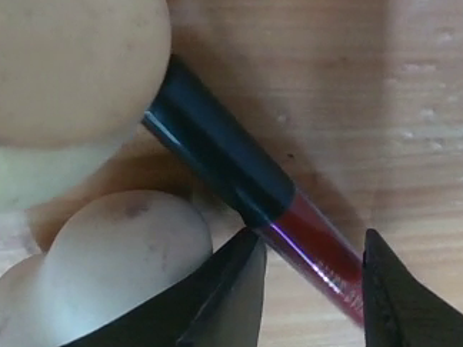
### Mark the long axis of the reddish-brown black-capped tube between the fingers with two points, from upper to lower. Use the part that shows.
column 147, row 77 and column 375, row 310

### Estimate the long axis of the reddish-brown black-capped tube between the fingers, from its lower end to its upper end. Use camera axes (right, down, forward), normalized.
(-0.60, -0.61, -0.52)

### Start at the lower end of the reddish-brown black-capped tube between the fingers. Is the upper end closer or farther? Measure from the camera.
closer

